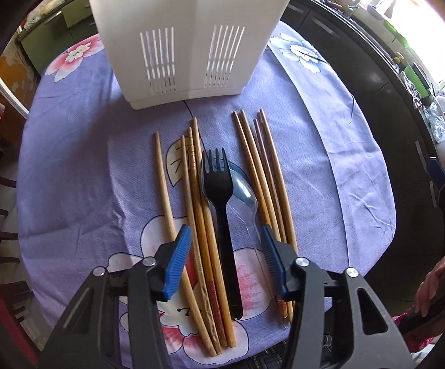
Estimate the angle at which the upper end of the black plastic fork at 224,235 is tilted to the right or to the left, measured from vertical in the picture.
left by 8 degrees
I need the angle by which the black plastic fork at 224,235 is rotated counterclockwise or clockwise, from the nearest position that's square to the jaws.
CCW by 8 degrees
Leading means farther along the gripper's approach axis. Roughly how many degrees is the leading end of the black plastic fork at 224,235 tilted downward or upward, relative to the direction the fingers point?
up by 67 degrees
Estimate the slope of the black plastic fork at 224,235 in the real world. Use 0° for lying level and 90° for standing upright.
4 degrees
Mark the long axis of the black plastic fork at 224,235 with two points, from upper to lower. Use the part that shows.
213,149 and 236,320
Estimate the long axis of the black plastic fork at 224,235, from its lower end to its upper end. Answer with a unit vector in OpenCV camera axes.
[-0.13, -0.98, 0.13]
